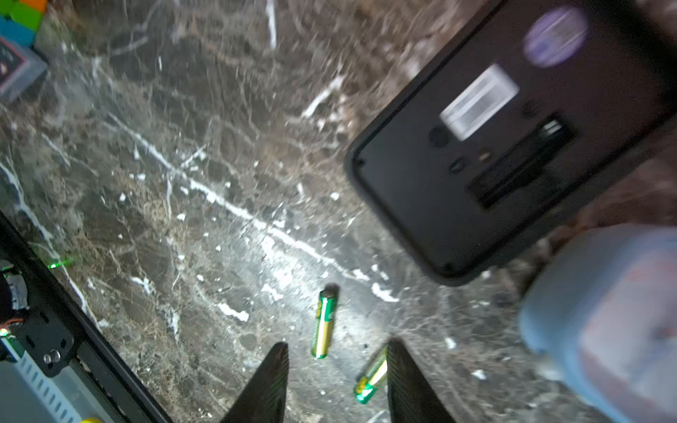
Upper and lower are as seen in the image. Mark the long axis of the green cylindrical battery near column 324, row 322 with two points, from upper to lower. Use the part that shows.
column 329, row 289 and column 318, row 358
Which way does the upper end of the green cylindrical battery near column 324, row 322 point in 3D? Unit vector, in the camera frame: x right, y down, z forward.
[0.16, -0.98, -0.16]
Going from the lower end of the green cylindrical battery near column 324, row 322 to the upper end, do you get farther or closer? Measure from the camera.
closer
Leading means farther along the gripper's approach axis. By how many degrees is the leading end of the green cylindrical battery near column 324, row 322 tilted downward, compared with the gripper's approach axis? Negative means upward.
-74
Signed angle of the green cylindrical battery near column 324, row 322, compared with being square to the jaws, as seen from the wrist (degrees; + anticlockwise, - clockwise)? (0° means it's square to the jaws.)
-9
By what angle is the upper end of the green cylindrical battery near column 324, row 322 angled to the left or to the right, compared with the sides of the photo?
9° right
